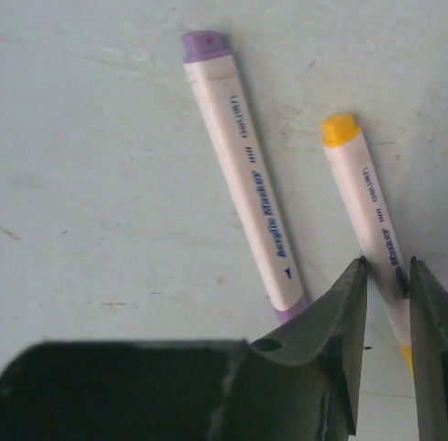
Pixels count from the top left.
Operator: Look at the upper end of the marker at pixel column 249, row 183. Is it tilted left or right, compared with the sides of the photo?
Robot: Left
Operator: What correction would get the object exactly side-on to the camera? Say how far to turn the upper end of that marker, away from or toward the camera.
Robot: Turn it away from the camera by 22°
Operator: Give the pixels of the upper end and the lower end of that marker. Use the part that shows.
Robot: column 197, row 31 and column 295, row 318
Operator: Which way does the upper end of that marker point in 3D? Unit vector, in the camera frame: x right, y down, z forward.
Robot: (-0.32, -0.86, -0.39)
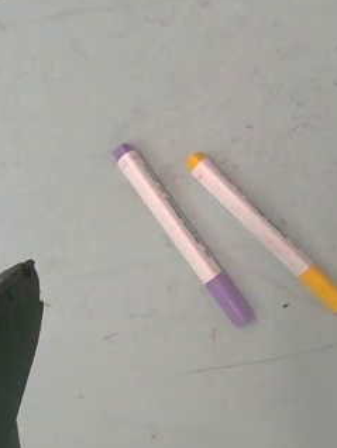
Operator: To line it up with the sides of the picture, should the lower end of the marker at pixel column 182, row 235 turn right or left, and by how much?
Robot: Turn it left by 36°
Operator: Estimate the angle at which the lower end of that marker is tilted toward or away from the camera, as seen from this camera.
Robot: Toward the camera by 4°
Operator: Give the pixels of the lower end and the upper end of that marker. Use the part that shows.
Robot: column 247, row 324 and column 117, row 147
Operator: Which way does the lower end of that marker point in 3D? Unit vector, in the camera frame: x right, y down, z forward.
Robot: (0.59, 0.80, -0.10)
